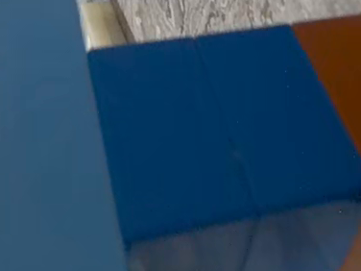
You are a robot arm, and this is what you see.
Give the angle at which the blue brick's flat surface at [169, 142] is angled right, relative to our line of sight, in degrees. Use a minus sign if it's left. 7
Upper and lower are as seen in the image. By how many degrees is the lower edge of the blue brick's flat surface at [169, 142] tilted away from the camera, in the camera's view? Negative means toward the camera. -36
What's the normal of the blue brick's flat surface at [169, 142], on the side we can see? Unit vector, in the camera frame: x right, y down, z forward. (0.11, -0.59, -0.80)
